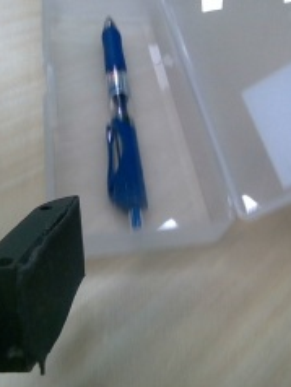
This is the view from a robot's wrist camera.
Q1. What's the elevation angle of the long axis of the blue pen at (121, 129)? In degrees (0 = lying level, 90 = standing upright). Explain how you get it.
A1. Ends: upper (111, 18); lower (131, 229)
Axis, lower to upper (right, down, forward): x=-0.10, y=-0.84, z=0.53
Up: x=0.12, y=-0.55, z=-0.82
Result: 1 degree

